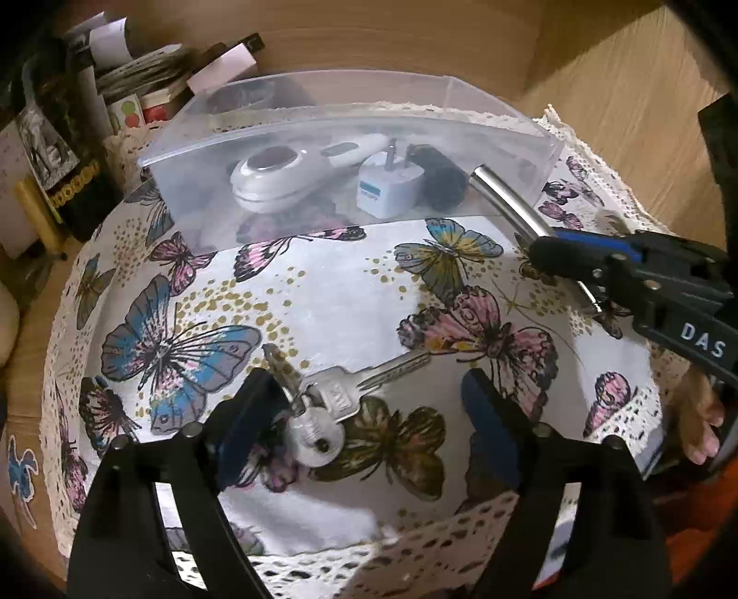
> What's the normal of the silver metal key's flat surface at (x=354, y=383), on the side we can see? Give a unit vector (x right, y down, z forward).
x=0.07, y=-0.58, z=-0.81
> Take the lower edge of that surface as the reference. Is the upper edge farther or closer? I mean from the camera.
farther
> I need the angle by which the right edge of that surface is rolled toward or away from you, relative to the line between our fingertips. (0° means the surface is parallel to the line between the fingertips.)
3° away from me
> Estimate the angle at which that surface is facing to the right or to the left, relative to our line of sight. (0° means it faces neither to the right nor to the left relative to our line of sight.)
2° to the right
